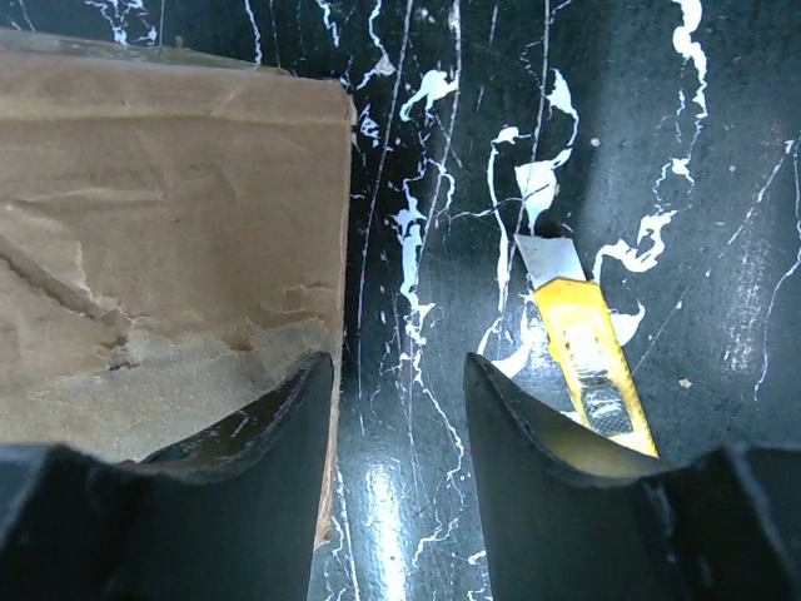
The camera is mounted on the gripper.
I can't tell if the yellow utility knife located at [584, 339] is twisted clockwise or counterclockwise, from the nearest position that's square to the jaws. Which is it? CCW
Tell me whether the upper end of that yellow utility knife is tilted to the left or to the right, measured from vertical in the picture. left
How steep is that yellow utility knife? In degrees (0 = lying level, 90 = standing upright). 1°
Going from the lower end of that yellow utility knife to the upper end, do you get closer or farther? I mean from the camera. closer
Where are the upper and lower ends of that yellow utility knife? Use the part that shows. [538, 226] and [633, 463]
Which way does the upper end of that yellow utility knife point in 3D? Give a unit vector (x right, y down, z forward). x=-0.43, y=-0.87, z=-0.23
